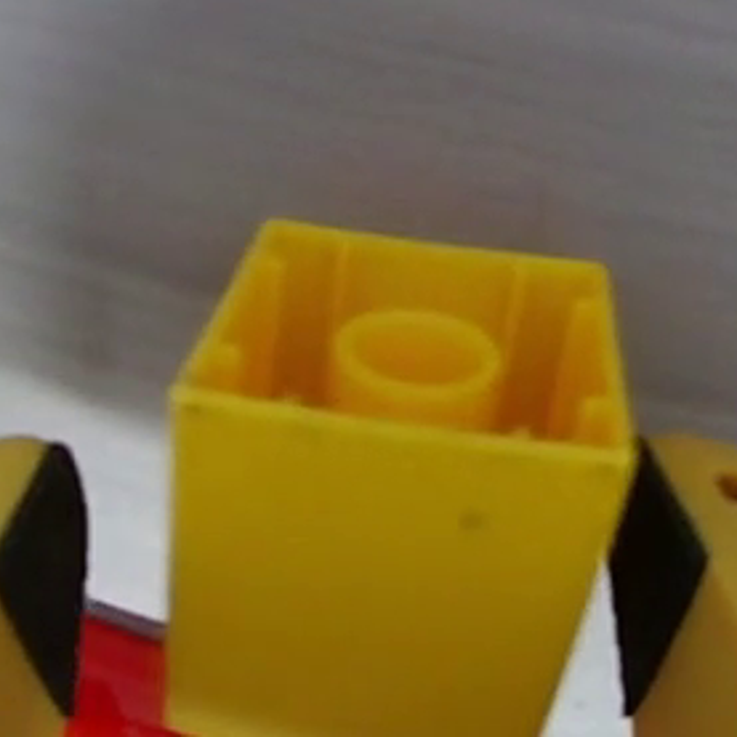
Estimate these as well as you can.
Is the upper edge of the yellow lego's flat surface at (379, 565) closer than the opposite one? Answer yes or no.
Yes.

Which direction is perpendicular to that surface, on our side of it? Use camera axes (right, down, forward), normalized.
[-0.14, 0.48, -0.87]

